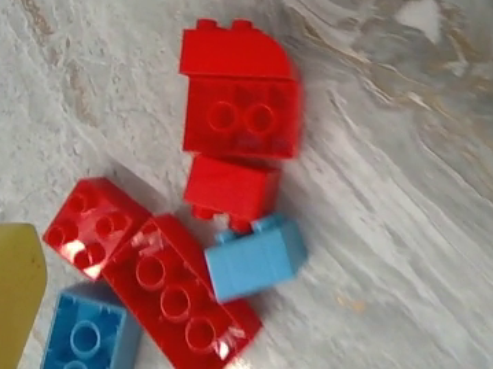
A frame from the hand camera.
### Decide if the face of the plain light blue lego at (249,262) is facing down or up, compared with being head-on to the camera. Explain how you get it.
Normal (right, down, forward): [-0.25, 0.08, -0.97]
Result: down

